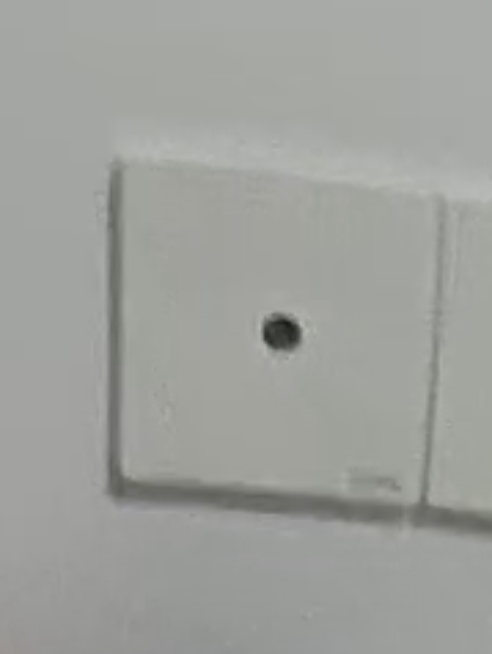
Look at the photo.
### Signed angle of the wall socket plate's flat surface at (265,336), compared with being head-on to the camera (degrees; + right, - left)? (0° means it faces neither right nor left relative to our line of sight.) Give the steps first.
Normal (right, down, forward): [0.26, 0.23, -0.94]
Result: 16

